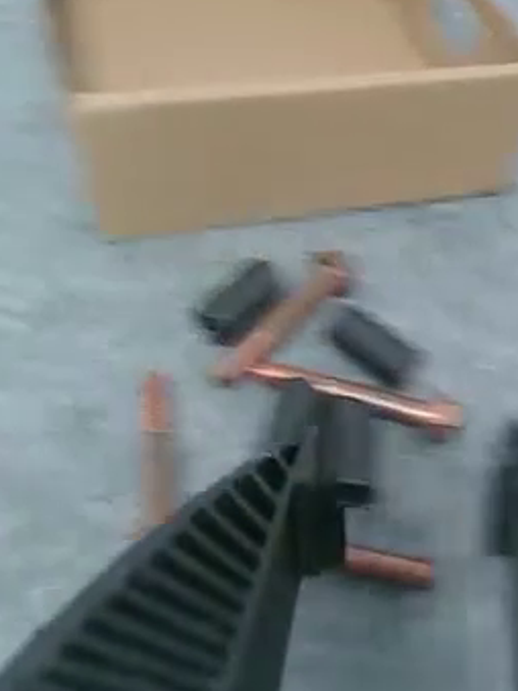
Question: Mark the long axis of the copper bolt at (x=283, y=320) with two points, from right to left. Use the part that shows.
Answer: (x=347, y=260) and (x=217, y=382)

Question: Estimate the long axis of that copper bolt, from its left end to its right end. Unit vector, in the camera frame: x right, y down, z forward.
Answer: (0.65, -0.62, 0.45)

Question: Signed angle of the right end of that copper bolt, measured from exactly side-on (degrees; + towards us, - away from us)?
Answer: -29

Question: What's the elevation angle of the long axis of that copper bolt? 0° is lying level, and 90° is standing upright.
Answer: 4 deg.

